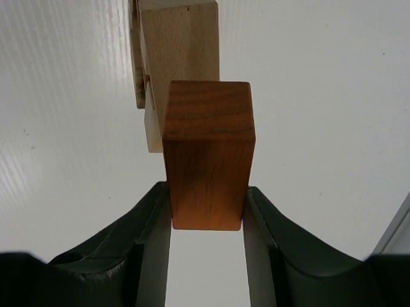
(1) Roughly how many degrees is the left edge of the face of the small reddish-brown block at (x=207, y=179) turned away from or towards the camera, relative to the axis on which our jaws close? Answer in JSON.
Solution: {"direction": "away", "degrees": 1}
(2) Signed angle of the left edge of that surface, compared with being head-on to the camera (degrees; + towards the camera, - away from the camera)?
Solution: -2
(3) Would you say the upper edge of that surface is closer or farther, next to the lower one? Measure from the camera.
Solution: Closer
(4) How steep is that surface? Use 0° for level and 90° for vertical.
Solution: 14°
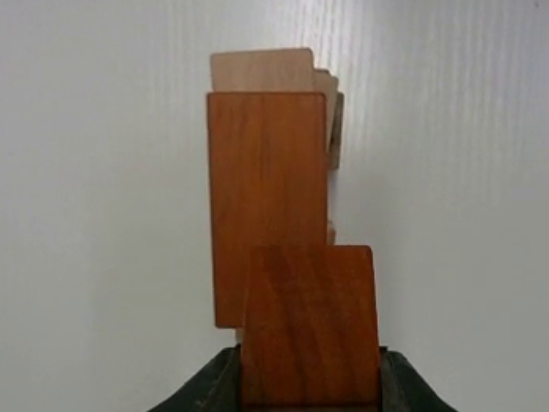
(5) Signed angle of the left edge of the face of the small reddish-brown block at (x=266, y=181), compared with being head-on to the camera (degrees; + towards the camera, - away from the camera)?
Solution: -4
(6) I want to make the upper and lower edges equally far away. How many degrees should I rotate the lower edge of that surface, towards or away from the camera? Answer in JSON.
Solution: {"turn": "towards", "degrees": 2}
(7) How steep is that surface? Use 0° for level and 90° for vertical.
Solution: 1°
